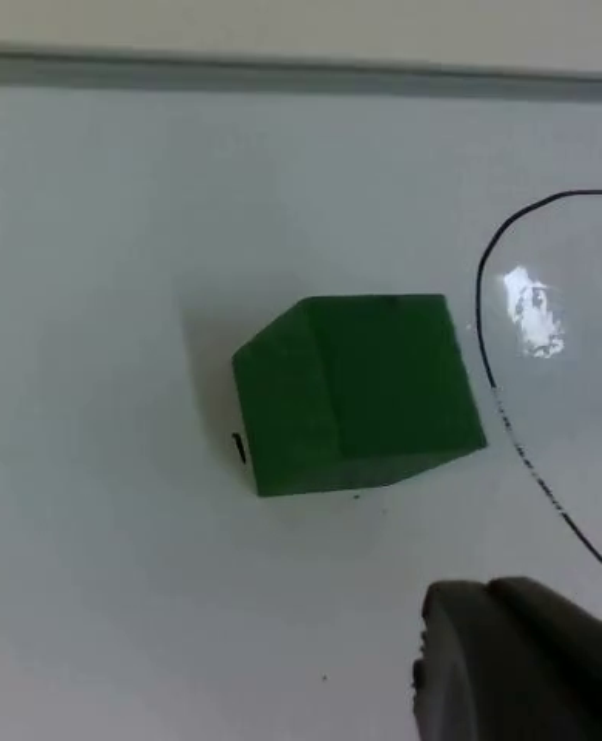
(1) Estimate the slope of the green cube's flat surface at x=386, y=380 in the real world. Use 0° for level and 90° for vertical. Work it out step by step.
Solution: Normal (right, down, forward): [0.43, -0.34, -0.84]
Up: [0.49, -0.35, -0.80]
Result: 4 degrees
